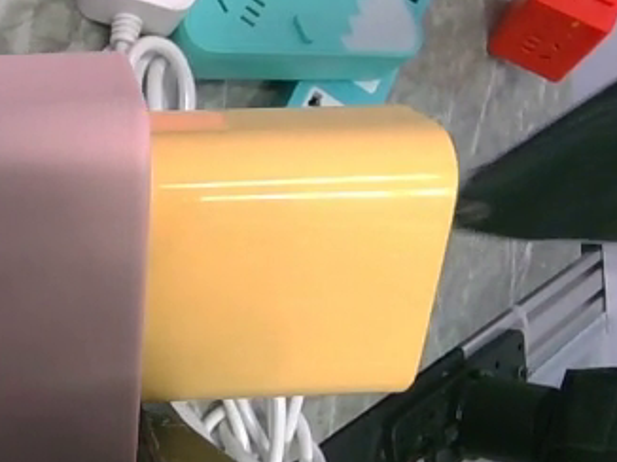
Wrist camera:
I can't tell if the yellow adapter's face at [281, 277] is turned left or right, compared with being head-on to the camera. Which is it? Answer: right
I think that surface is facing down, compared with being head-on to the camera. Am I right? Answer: yep
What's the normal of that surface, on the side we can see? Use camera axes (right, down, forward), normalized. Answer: (0.33, 0.39, -0.86)
